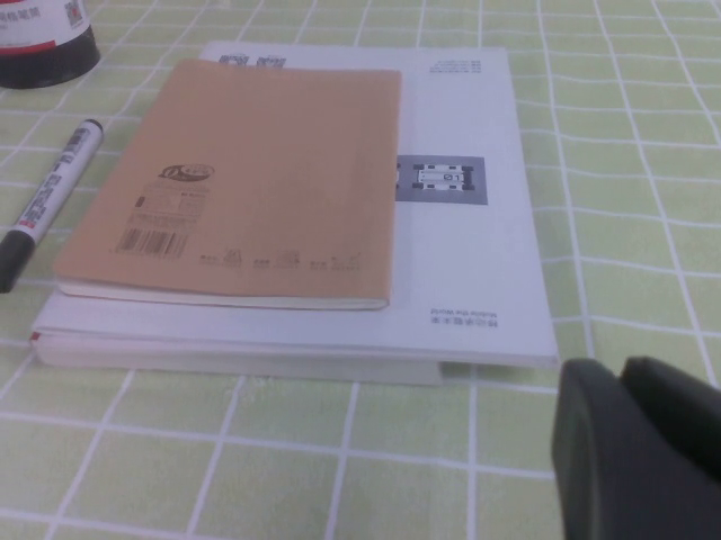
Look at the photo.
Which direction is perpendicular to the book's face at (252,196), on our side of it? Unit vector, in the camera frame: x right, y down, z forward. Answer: (0.02, -0.74, -0.67)
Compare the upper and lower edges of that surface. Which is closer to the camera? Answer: the lower edge
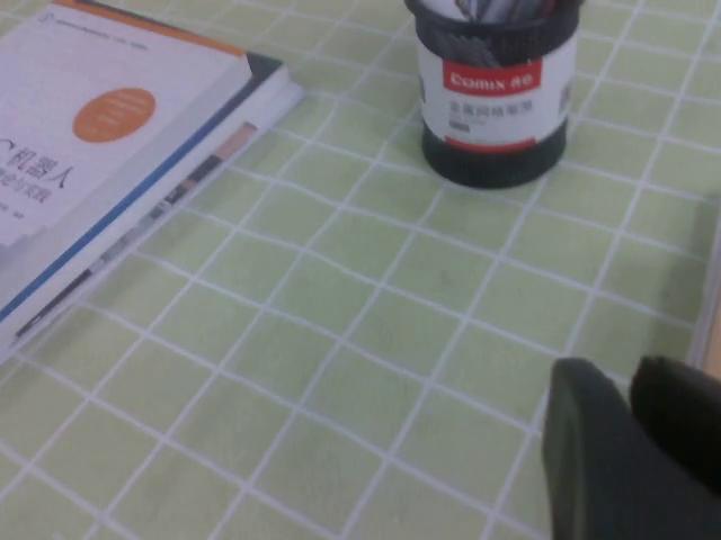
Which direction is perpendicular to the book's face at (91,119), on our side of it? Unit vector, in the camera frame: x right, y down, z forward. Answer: (-0.11, -0.63, -0.77)
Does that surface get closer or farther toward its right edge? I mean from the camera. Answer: closer
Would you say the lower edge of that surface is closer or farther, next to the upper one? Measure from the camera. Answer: closer
